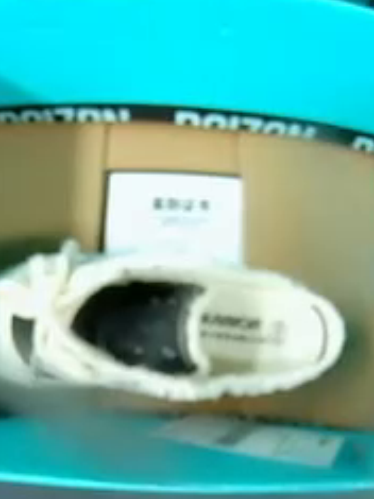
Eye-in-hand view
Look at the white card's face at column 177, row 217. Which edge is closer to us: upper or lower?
Lower.
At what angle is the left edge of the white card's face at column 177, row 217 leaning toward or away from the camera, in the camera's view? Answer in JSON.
{"direction": "toward", "degrees": 1}
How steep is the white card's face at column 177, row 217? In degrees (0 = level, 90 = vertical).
1 degree.
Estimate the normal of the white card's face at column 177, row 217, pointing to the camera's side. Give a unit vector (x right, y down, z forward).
x=0.04, y=-0.23, z=-0.97
